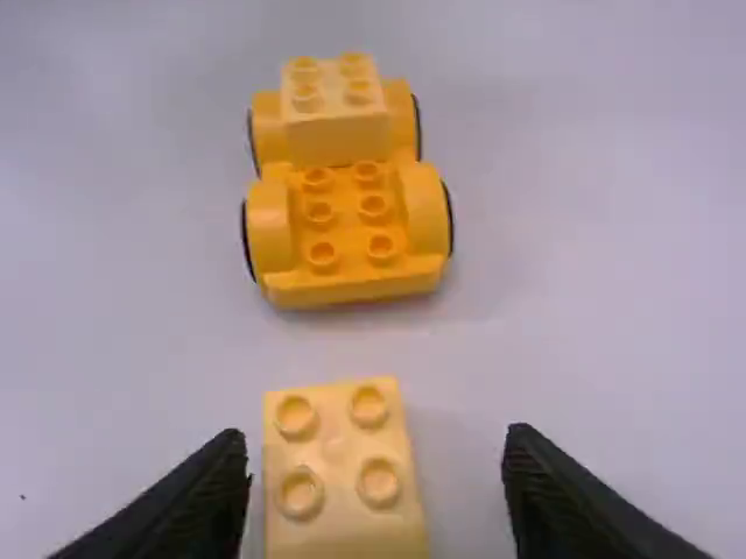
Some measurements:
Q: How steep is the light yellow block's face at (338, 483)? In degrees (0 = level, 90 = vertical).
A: 2 deg.
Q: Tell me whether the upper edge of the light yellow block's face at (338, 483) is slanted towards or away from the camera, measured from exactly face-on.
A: Away.
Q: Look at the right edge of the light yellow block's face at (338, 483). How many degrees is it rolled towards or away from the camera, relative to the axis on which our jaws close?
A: 2 deg away.
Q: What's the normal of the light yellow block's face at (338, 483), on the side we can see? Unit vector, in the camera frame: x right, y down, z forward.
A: x=0.02, y=-0.60, z=-0.80
